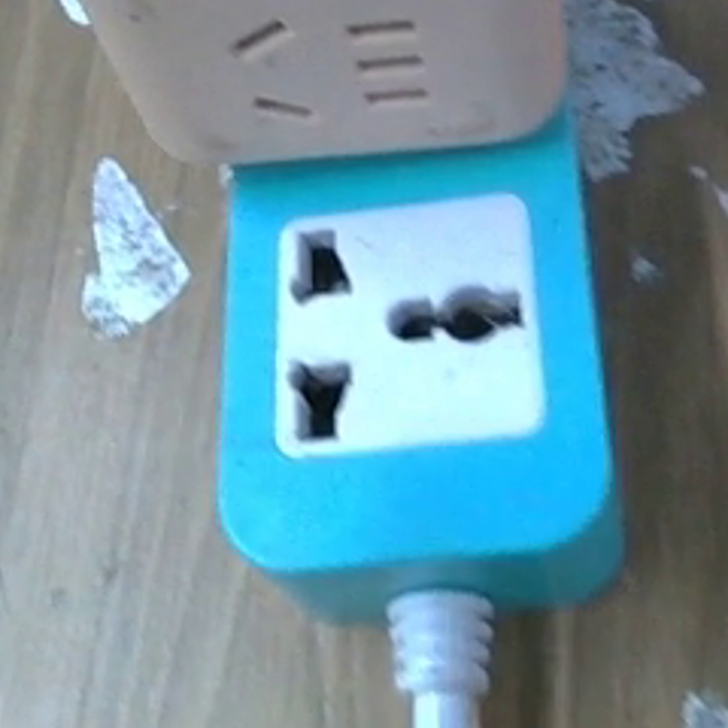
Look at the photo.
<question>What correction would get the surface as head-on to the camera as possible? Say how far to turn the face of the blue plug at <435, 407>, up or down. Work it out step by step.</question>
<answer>Normal (right, down, forward): x=-0.21, y=-0.37, z=-0.90
Result: Turn it 20 deg down.</answer>
